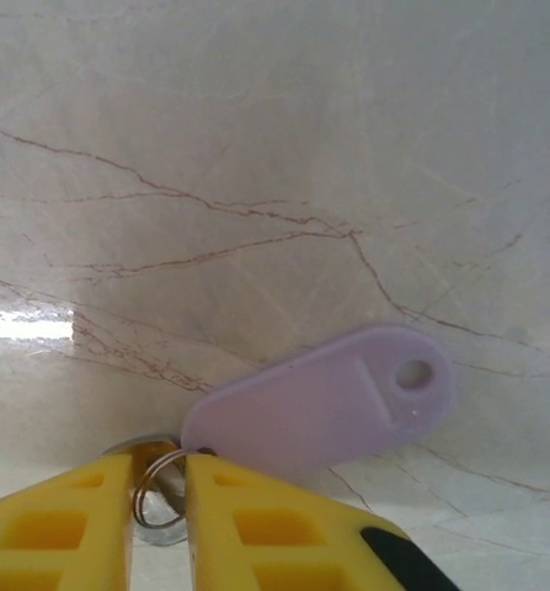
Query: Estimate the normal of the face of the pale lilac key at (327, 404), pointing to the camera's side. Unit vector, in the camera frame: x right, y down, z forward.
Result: x=0.09, y=0.37, z=-0.92
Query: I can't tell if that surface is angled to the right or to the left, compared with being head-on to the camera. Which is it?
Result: Right.
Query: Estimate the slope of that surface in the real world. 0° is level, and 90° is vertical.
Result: 1 degree.
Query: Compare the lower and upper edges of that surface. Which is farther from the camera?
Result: Lower.
